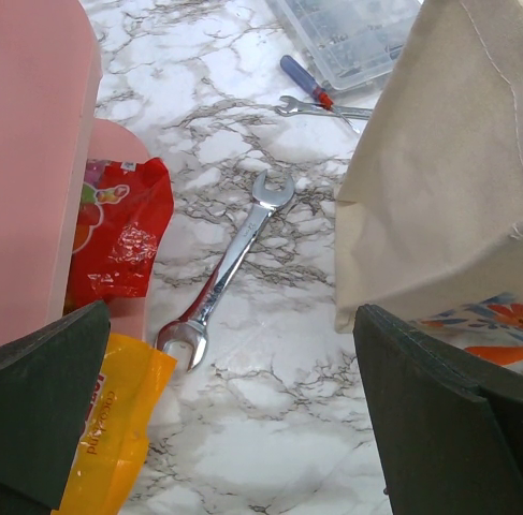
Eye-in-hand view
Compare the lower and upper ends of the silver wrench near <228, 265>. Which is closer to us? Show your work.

Ends: upper <283, 172>; lower <172, 360>
Axis, lower to upper (right, down, forward): x=0.47, y=-0.83, z=0.31
Result: Lower.

